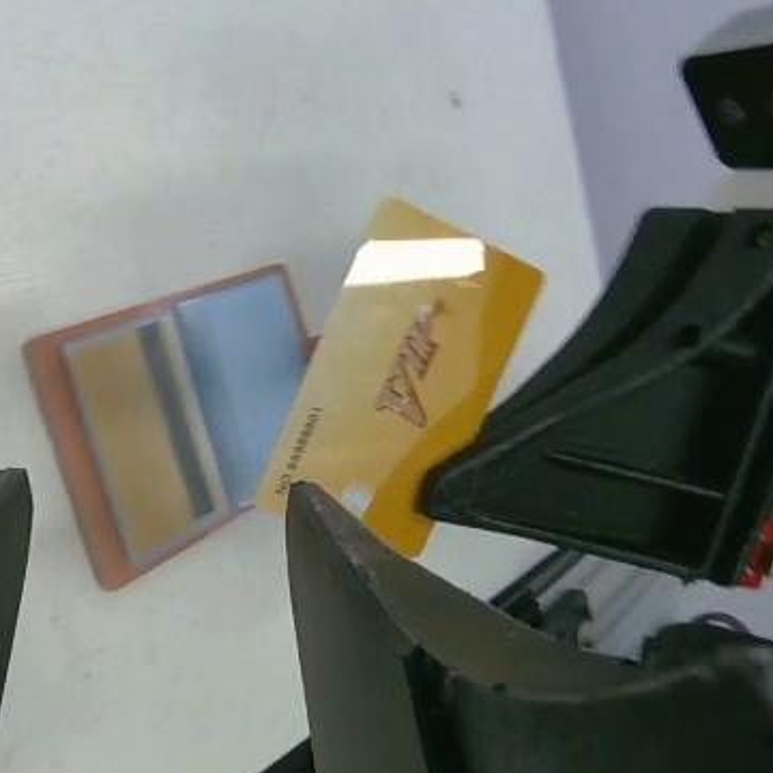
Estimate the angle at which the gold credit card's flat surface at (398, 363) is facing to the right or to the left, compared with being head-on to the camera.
28° to the right
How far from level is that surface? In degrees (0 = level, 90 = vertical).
32°
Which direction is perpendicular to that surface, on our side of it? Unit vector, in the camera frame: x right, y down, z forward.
x=0.45, y=0.15, z=-0.88
